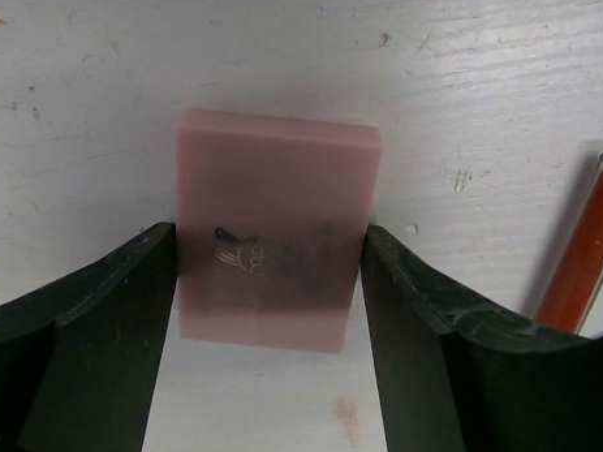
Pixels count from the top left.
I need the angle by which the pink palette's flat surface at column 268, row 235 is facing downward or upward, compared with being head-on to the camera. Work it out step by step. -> Normal (right, down, forward): [-0.03, 0.57, -0.82]
Result: Down by 36°.
